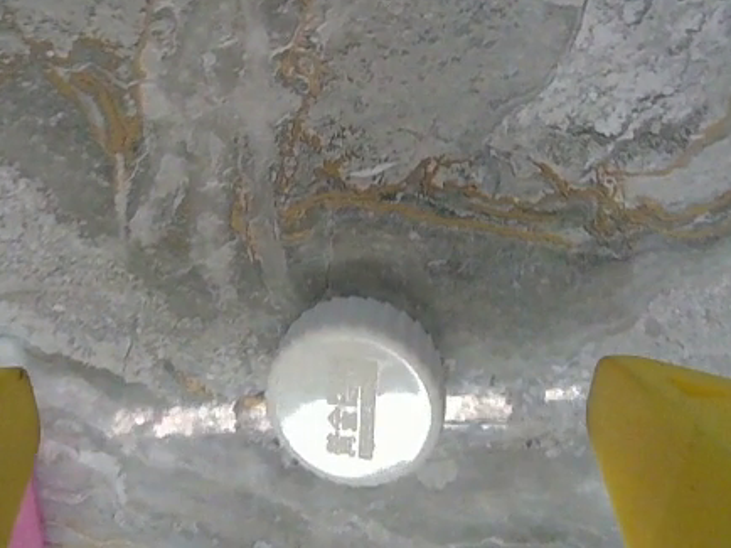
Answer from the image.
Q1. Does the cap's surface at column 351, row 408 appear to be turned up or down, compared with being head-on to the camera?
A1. down

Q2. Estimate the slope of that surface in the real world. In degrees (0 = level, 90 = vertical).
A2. 1°

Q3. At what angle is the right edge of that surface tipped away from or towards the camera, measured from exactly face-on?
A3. 10° towards

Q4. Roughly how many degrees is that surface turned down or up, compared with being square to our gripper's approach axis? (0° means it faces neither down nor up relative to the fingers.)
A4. 13° up

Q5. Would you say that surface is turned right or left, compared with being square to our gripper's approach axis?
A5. left

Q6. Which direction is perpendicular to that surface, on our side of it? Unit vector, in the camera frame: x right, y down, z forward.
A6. [-0.12, 0.39, -0.92]

